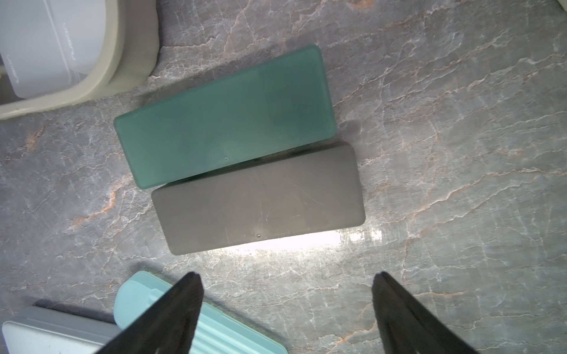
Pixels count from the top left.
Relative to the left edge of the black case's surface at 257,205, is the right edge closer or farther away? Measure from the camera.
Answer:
Closer
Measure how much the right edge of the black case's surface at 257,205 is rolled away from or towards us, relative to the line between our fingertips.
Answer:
7° towards us
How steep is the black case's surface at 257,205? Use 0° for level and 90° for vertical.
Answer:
0°
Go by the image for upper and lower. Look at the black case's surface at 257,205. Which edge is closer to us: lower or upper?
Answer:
The upper edge
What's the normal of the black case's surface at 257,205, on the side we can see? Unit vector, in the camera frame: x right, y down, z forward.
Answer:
[-0.13, 0.23, -0.96]
